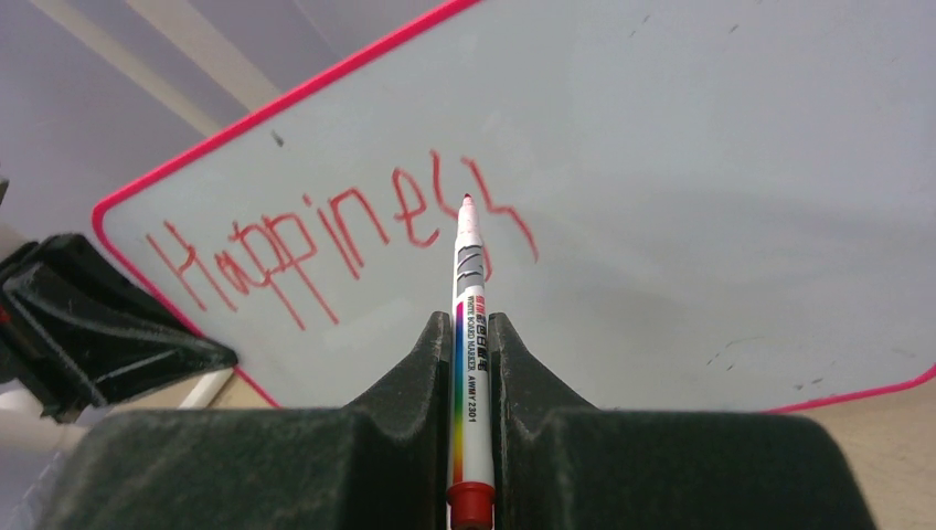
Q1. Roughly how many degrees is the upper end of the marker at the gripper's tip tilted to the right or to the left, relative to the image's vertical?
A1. to the left by 1°

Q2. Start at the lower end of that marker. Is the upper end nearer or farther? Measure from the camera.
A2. farther

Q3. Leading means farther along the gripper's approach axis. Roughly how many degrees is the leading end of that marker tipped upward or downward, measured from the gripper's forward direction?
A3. downward by 12°

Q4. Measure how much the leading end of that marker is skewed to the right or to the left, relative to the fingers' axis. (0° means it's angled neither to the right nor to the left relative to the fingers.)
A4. to the left by 1°

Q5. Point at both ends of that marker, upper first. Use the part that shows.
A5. 467,194 and 474,529

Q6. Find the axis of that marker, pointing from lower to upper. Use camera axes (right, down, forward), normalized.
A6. (-0.01, -0.56, 0.83)

